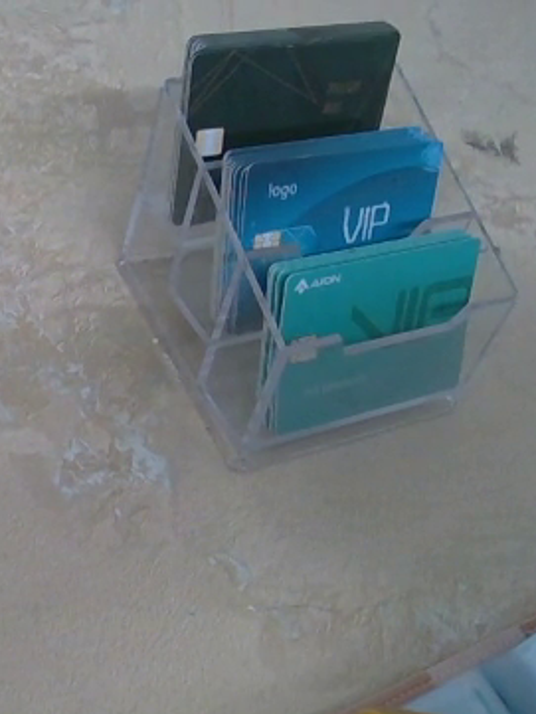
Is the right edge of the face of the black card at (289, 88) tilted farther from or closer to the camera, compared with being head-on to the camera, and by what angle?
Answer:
43 deg farther
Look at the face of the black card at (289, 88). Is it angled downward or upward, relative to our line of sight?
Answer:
down
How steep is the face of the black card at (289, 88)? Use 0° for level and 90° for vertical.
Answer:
56 deg
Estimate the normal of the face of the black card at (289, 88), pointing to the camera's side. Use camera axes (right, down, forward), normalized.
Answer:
(0.66, 0.36, -0.66)
